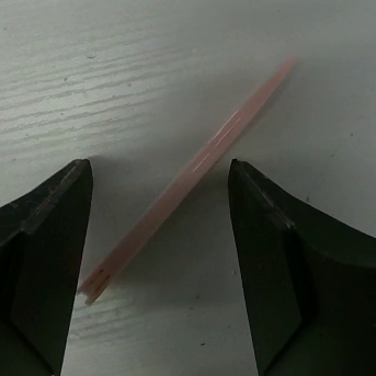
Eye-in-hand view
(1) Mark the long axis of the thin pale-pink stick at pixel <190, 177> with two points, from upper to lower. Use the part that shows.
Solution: <293, 59> and <82, 299>
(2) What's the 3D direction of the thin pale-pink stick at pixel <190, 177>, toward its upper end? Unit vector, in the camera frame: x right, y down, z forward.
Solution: (0.66, -0.74, -0.11)
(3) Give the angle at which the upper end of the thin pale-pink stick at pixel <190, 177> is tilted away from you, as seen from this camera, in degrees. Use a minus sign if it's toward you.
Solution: -6
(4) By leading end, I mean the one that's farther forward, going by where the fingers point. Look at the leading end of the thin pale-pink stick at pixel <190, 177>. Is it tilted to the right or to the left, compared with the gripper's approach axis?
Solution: right
